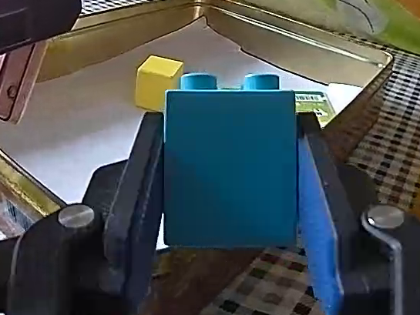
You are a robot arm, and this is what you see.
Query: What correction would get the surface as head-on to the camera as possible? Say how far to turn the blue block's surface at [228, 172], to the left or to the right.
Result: Turn it right by 2 deg.
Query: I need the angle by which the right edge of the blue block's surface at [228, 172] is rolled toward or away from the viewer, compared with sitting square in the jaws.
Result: Toward by 2 deg.
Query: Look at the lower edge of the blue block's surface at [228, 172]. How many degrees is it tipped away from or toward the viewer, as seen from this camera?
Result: Away by 6 deg.
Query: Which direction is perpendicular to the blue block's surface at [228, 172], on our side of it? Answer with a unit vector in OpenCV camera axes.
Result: [-0.07, 0.08, -0.99]
